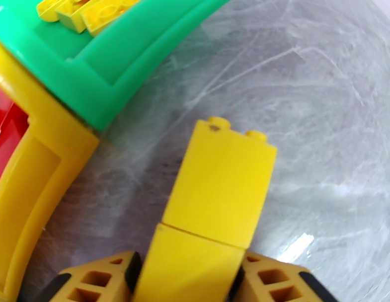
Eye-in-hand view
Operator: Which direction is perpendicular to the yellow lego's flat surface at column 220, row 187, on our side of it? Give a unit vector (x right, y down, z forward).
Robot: (0.03, -0.21, -0.98)
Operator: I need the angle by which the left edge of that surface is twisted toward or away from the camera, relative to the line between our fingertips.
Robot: Away by 1°.
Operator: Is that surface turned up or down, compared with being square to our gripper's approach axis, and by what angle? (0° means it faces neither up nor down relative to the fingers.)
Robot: Up by 38°.
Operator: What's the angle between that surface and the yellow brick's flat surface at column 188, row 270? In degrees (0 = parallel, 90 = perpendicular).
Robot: 0°.
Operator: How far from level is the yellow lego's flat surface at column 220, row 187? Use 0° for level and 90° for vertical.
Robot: 1°.
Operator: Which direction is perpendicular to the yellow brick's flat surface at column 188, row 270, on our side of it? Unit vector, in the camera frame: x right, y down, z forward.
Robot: (0.04, -0.21, -0.98)
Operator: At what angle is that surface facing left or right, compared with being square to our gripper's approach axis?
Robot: Left by 1°.
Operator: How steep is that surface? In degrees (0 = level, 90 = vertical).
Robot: 1°.
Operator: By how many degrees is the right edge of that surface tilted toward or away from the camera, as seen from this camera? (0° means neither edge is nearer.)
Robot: 0°.
